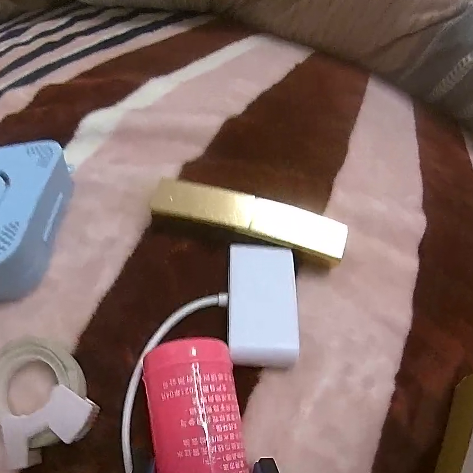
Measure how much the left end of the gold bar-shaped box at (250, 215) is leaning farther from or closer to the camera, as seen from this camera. 0 degrees.
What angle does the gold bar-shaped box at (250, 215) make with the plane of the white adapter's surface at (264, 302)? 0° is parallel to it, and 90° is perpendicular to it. 3 degrees.
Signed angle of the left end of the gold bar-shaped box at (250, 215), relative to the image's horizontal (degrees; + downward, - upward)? -17
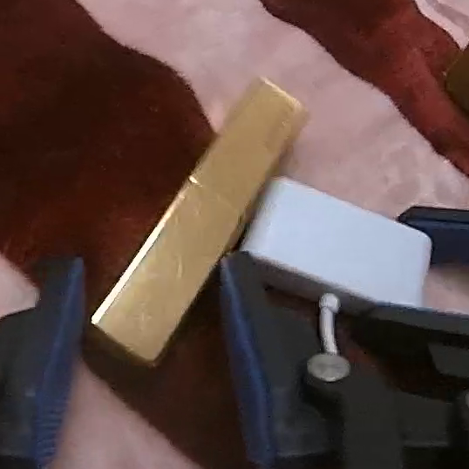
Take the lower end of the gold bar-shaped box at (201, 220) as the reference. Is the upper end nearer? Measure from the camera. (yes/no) No.
